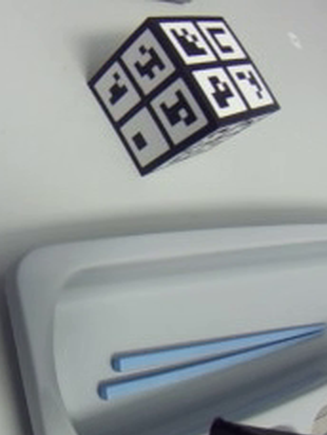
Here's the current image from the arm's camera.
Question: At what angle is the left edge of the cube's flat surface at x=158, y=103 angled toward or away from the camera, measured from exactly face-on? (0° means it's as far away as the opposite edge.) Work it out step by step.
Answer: Normal (right, down, forward): (-0.65, 0.35, -0.67)
Result: away by 41°

